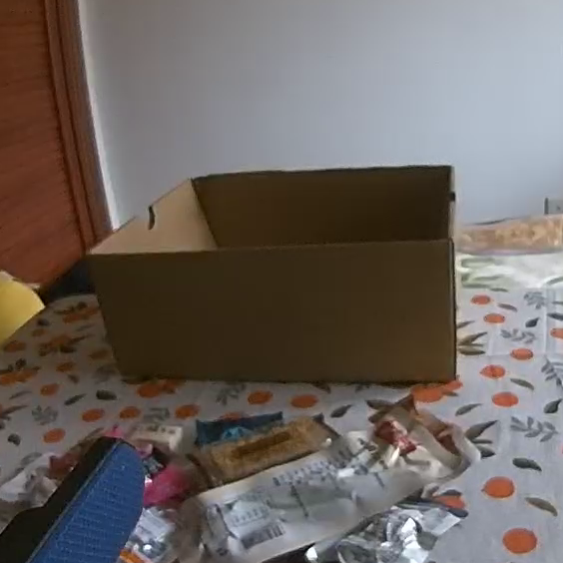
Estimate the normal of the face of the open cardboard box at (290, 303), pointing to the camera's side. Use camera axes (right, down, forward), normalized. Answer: (-0.24, 0.45, -0.86)
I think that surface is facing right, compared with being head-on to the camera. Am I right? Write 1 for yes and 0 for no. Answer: 0
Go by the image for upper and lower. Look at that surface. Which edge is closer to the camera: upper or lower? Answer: Upper
